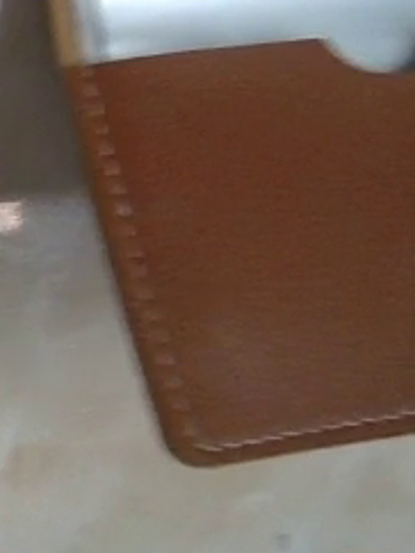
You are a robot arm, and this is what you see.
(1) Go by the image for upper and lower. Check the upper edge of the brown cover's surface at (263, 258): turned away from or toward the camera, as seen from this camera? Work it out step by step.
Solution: Normal (right, down, forward): x=0.54, y=-0.21, z=-0.81
Result: Away from the camera
